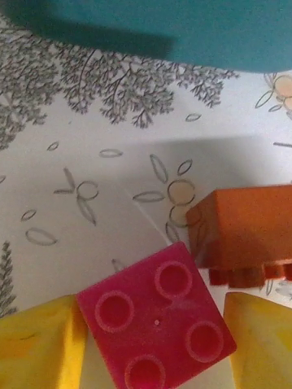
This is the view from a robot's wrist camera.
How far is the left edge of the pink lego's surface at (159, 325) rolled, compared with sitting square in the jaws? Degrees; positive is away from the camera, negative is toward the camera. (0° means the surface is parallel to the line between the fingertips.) -2
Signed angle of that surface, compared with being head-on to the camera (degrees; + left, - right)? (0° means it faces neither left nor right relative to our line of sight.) -3
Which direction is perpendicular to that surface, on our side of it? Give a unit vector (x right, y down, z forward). x=0.01, y=-0.22, z=-0.98
